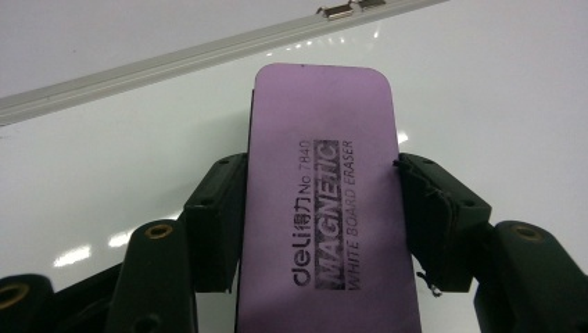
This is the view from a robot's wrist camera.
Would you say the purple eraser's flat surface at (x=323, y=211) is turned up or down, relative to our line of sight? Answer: up
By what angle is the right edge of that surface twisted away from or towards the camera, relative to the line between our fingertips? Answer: 4 degrees away from the camera
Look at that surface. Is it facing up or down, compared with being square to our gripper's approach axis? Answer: up
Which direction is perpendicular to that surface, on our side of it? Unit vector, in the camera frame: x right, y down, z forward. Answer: (0.06, -0.37, -0.93)
